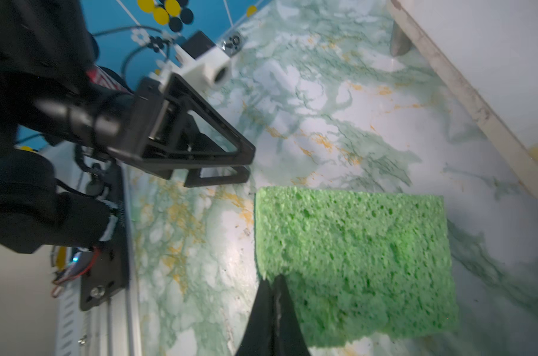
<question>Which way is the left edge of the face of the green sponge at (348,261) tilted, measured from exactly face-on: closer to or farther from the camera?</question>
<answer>Closer</answer>
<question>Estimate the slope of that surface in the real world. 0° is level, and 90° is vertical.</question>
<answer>33°</answer>
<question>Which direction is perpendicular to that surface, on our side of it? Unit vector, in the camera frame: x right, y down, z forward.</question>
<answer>(0.22, -0.25, -0.94)</answer>
